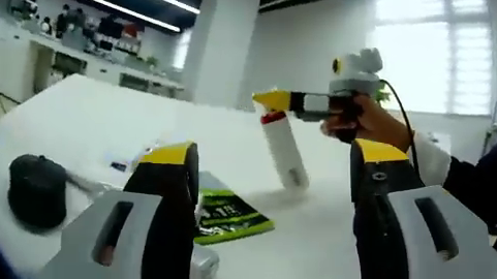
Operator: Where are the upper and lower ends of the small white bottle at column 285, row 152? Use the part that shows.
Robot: column 271, row 112 and column 299, row 191
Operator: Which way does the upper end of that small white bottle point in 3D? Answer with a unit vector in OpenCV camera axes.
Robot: x=-0.31, y=-0.90, z=-0.30
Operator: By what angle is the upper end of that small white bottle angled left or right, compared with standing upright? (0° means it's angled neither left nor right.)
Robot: 28° left.
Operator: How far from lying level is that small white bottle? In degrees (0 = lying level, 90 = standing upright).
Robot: 60°.
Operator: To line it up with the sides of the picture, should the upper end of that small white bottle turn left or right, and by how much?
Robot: Turn it 19° right.
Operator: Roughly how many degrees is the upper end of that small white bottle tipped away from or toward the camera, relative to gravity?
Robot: 13° toward the camera.
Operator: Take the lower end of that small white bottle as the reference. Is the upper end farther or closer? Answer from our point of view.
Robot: Closer.
